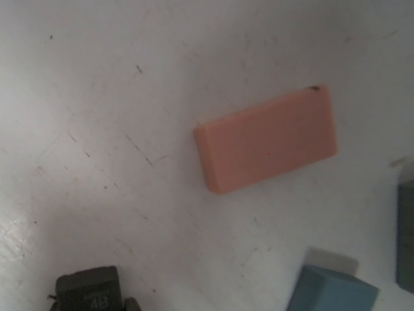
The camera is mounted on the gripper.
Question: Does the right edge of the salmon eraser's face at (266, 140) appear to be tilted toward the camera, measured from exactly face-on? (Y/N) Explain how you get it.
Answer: Normal (right, down, forward): (0.44, 0.07, -0.90)
Result: N

